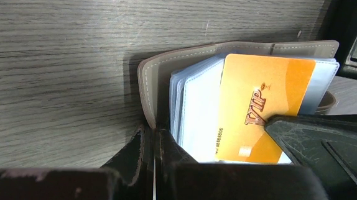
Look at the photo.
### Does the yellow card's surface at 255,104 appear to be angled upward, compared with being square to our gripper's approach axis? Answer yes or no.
yes

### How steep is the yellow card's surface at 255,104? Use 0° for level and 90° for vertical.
35 degrees

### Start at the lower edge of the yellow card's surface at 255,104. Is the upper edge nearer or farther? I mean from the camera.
nearer

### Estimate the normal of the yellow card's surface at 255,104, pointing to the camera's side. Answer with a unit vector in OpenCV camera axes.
x=0.02, y=0.46, z=-0.89

